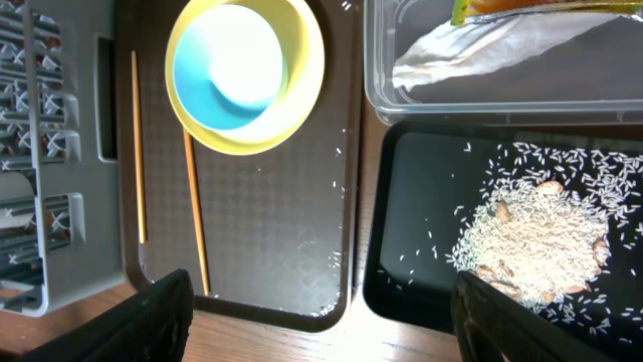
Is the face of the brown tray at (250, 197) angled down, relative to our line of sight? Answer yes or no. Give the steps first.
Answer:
Normal (right, down, forward): x=-0.26, y=0.11, z=-0.96
Result: Yes
